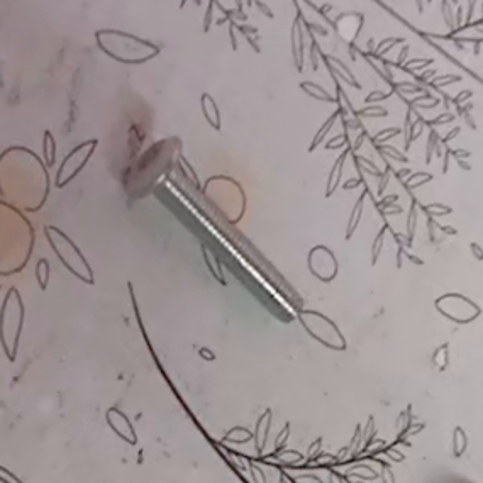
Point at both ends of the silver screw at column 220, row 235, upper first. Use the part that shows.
column 141, row 153 and column 298, row 316

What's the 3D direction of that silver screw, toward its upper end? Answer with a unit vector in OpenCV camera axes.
x=-0.66, y=-0.65, z=-0.37

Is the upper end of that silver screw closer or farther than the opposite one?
Closer

